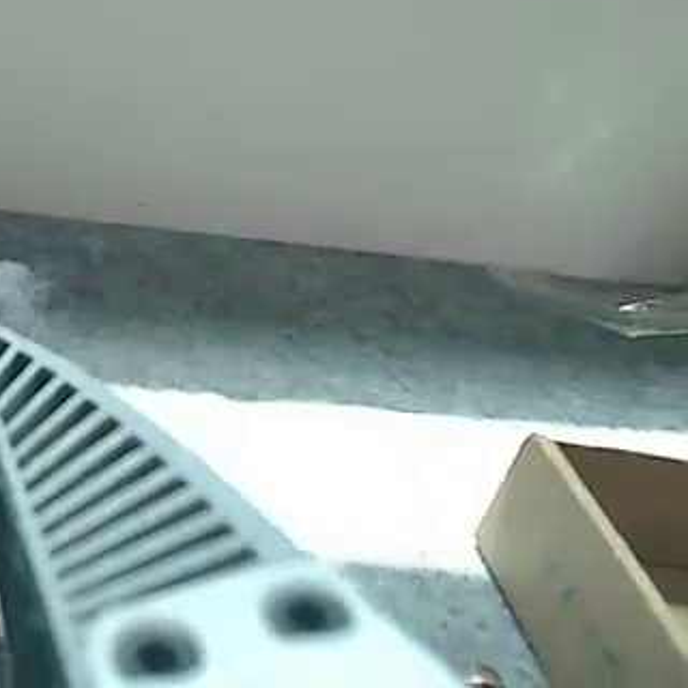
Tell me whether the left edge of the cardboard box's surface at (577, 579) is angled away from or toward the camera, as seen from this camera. away from the camera
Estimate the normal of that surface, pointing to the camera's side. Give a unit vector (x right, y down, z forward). (-0.91, -0.13, -0.40)
